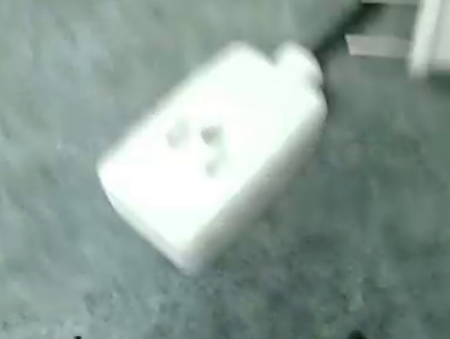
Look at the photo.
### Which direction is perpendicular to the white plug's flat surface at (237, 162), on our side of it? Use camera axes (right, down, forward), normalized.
(-0.06, -0.45, -0.89)

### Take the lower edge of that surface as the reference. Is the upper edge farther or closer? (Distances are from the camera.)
Farther

